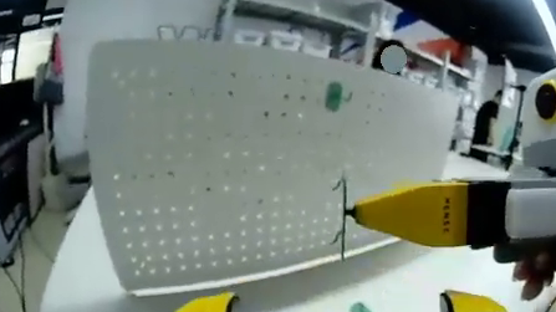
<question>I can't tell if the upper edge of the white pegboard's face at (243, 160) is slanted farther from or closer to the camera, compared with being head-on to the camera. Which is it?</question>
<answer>closer</answer>
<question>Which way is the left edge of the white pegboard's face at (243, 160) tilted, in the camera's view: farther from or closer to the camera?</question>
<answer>closer</answer>
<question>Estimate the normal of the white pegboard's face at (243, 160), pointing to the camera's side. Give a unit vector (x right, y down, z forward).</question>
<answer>[0.38, 0.29, -0.88]</answer>
